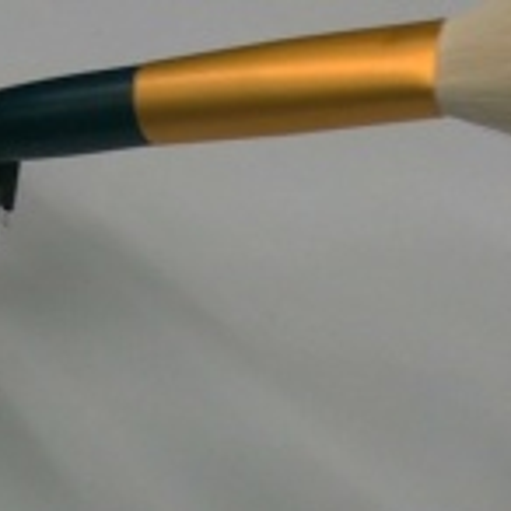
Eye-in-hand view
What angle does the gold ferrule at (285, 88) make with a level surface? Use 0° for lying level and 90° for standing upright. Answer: 10°.
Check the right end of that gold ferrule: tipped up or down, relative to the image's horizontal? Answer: Up.
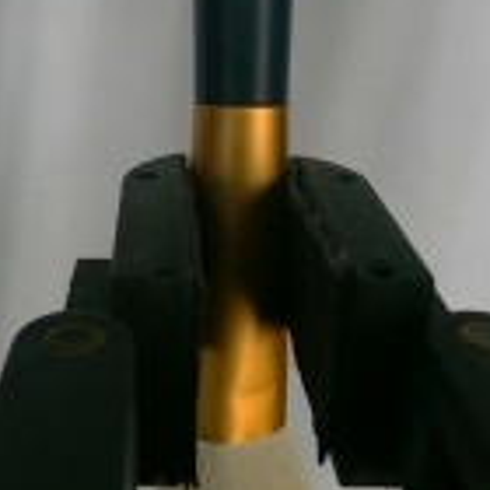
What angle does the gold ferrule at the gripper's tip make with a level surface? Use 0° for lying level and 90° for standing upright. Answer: 6°.
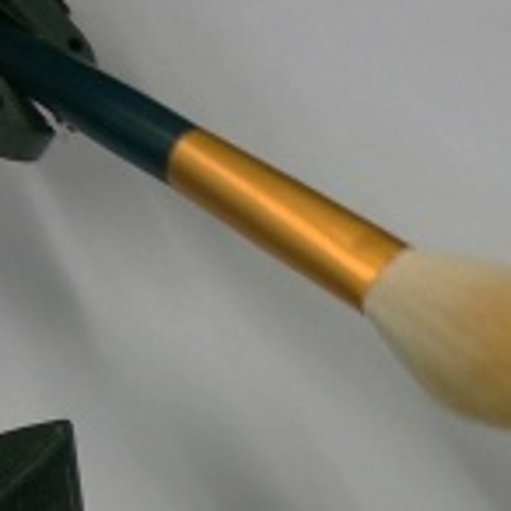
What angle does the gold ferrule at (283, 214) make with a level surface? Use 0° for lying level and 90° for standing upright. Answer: 0°.
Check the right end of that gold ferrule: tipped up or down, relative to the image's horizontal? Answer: Down.
